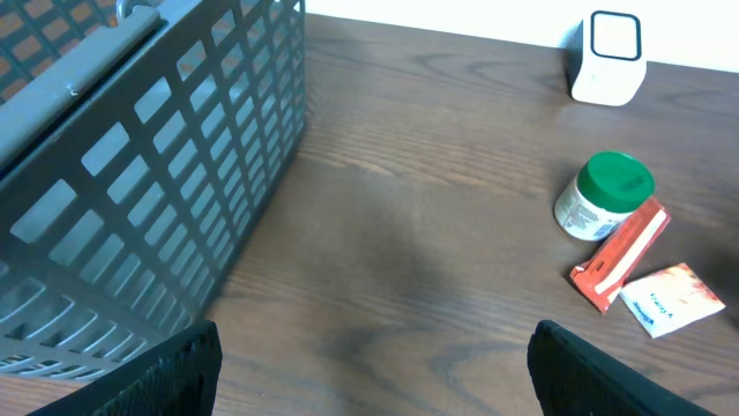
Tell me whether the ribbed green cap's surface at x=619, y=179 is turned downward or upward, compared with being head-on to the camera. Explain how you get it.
Normal (right, down, forward): [0.01, -0.54, -0.84]
Result: up
